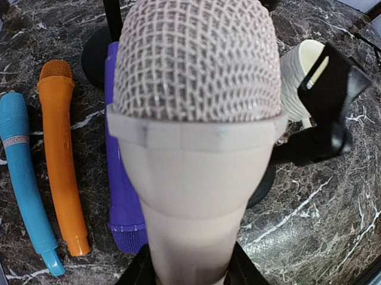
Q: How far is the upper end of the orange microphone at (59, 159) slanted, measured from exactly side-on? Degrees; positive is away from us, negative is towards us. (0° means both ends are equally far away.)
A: 7
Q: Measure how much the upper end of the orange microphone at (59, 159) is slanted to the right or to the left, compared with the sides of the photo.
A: 7° left
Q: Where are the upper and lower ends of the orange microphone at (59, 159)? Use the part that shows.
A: (56, 60) and (81, 255)
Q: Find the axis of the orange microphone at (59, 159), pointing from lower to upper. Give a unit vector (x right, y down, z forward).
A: (-0.18, -0.98, 0.07)
